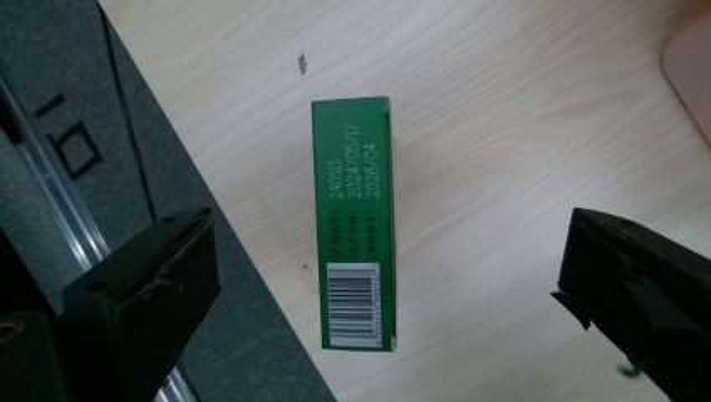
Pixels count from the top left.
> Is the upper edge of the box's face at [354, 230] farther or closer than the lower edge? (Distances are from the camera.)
Closer
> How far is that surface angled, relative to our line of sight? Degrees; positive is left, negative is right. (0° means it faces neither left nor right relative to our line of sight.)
7
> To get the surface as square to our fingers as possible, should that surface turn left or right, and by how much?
Turn it 7° right
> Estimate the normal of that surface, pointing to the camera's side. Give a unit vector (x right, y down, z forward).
[-0.13, 0.09, -0.99]
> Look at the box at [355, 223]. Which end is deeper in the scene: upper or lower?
Lower
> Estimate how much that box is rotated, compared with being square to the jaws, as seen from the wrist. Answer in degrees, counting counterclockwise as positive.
4
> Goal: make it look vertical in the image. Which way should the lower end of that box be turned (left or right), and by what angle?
Turn it 4° left
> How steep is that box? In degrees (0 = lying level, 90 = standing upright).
1°
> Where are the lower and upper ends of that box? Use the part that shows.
[364, 352] and [347, 99]
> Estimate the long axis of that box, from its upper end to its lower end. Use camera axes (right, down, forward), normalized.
[0.07, 0.99, 0.08]
